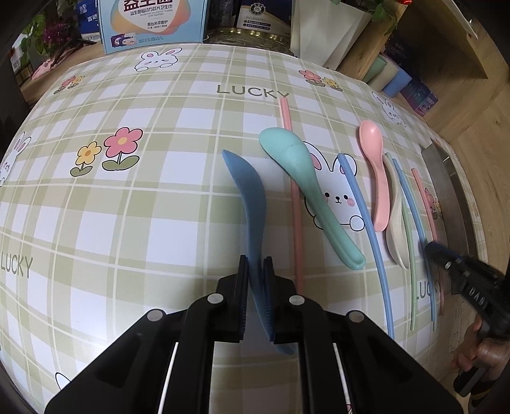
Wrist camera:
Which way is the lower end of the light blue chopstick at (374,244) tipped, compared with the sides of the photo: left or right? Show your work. Ends: lower (391,340); upper (339,153)
Result: right
